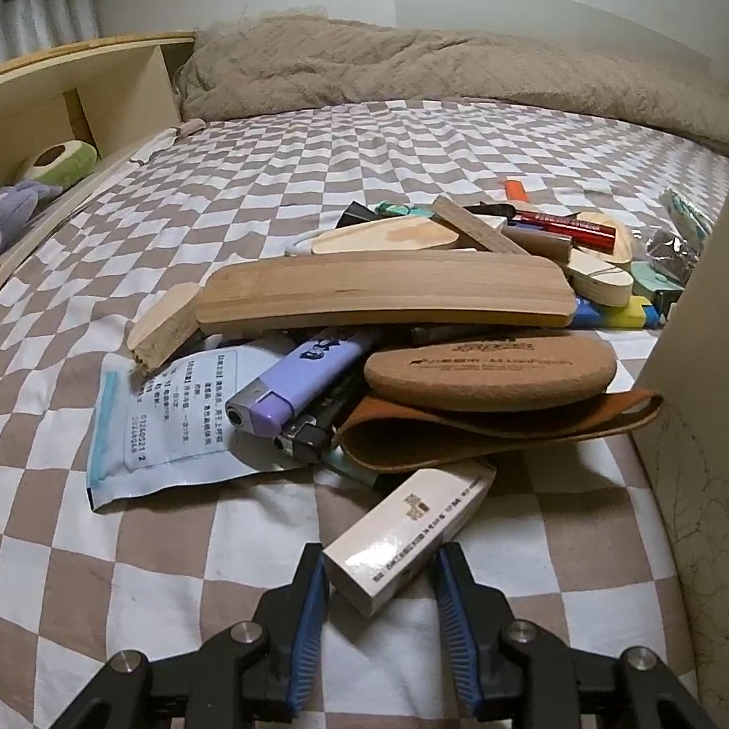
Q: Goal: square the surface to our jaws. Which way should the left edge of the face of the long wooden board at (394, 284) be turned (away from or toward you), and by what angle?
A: turn it toward me by 3 degrees
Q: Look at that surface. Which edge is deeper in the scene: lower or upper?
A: upper
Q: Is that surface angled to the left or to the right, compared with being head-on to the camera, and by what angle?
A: 0 degrees
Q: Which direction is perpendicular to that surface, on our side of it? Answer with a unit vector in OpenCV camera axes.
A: [-0.06, -0.61, -0.79]
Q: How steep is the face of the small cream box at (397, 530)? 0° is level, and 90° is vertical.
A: 7 degrees
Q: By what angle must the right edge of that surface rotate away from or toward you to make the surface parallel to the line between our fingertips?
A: turn it toward me by 3 degrees
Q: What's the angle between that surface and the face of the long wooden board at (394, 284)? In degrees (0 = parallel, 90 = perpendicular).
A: 15 degrees
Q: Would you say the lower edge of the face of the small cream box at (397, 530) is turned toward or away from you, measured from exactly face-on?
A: toward
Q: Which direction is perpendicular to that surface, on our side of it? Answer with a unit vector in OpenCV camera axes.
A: [0.04, -0.78, -0.63]
